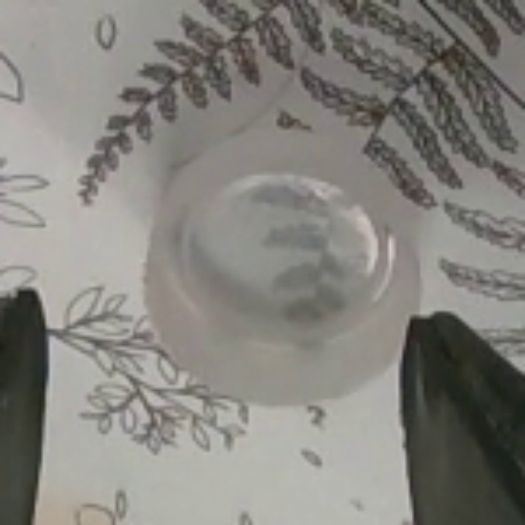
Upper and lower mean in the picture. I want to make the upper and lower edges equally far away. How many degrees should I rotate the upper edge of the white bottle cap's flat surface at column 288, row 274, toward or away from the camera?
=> Turn it away from the camera by 30 degrees
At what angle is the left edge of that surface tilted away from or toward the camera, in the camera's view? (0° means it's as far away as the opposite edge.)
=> Away by 3 degrees
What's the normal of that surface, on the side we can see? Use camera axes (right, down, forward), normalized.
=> (-0.07, 0.49, -0.87)
